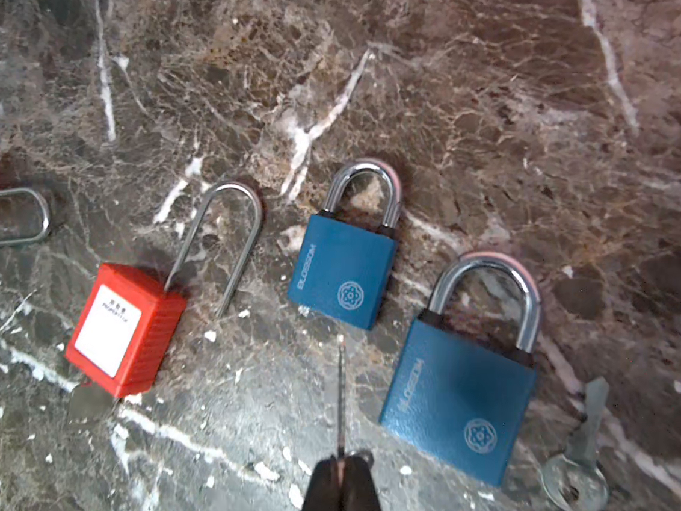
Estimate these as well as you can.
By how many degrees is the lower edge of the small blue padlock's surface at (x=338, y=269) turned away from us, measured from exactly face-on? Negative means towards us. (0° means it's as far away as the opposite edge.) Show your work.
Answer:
Normal (right, down, forward): (-0.27, -0.08, -0.96)
Result: -3
